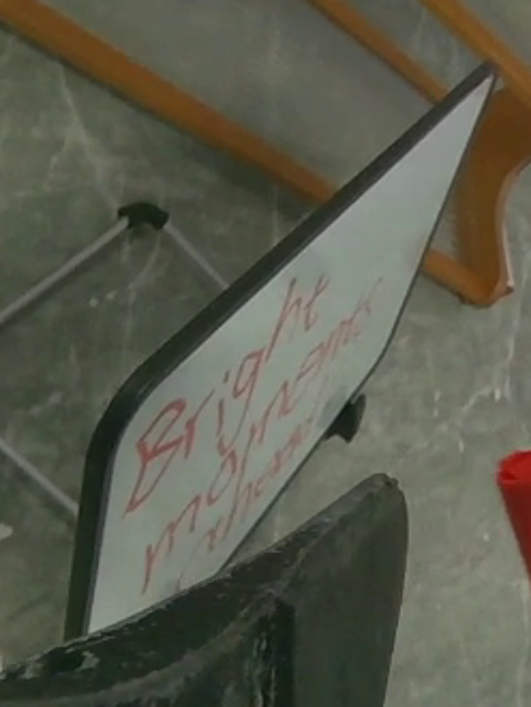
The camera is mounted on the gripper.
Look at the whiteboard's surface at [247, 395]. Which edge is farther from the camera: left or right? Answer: Right.
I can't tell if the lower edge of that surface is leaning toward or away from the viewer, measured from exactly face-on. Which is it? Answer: Away.
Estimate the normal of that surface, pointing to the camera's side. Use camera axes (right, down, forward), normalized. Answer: [0.85, 0.47, -0.24]
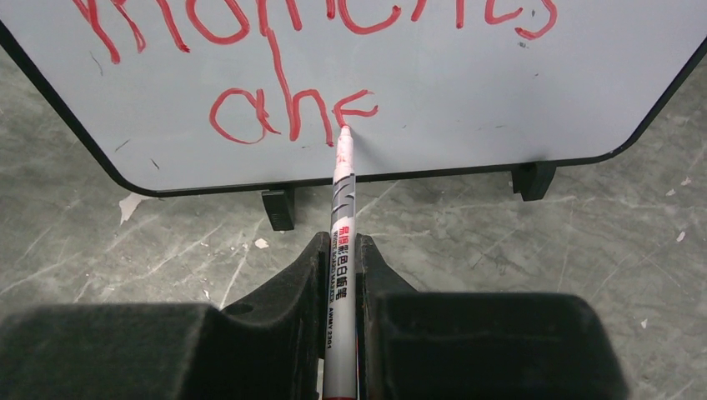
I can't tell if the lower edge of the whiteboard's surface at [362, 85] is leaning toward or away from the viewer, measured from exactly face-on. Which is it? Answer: Away.
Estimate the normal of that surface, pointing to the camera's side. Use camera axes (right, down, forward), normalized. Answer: [0.07, 0.78, -0.62]
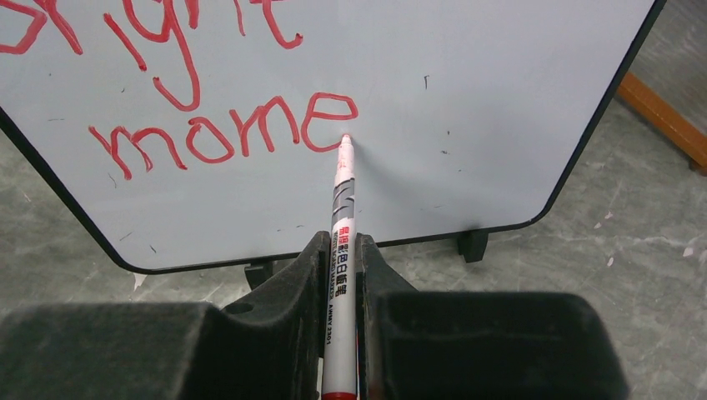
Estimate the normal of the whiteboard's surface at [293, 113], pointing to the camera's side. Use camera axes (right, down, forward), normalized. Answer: [0.11, 0.70, -0.70]
